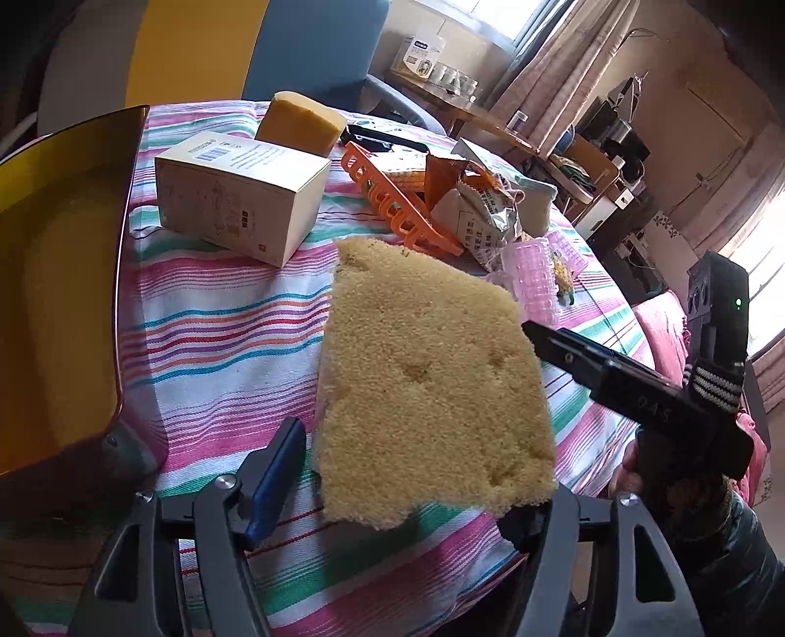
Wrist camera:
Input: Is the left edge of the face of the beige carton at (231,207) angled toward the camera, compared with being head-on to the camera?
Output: No.
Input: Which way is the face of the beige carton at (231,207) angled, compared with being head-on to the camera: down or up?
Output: Down.
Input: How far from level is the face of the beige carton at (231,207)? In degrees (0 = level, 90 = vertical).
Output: 88 degrees.
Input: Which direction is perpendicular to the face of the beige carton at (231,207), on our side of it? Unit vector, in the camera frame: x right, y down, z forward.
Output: x=-0.15, y=0.70, z=-0.69
